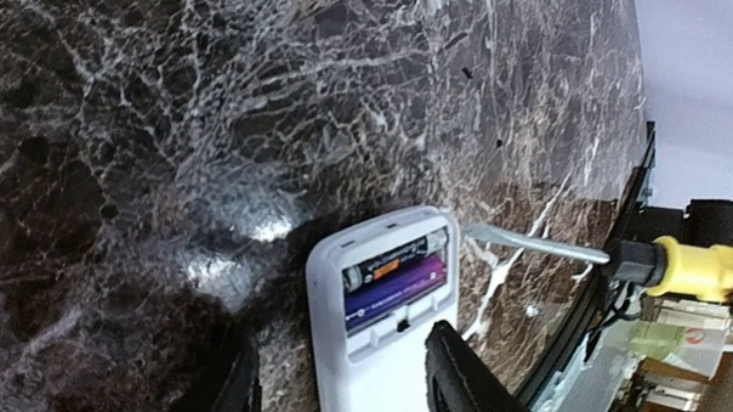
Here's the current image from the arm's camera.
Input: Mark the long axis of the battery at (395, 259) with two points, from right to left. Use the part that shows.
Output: (448, 235) and (341, 282)
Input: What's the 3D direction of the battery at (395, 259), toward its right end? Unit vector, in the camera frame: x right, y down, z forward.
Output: (0.73, -0.22, 0.64)
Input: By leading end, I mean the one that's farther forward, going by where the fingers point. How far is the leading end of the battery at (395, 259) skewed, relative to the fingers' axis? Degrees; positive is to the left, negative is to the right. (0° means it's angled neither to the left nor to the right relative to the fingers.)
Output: -52
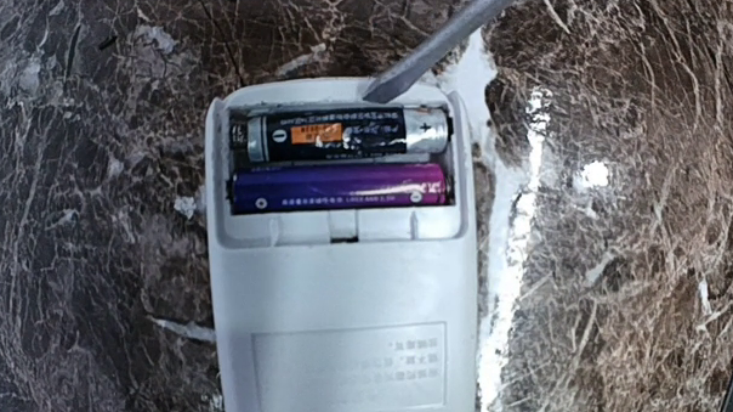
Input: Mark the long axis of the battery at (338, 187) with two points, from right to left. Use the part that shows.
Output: (447, 184) and (230, 192)
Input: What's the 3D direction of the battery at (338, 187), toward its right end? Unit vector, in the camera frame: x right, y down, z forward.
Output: (0.99, -0.04, 0.12)
